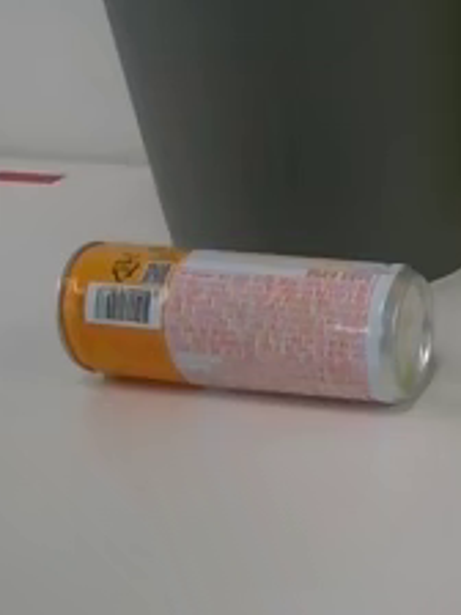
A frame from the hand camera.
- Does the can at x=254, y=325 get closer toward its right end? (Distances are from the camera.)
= yes
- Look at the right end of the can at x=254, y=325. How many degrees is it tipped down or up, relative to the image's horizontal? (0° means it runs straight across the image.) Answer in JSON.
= {"direction": "down", "degrees": 6}
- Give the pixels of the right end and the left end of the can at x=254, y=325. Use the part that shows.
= x=432, y=345 and x=57, y=303
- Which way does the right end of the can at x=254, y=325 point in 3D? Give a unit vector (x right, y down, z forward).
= x=0.88, y=0.08, z=-0.47
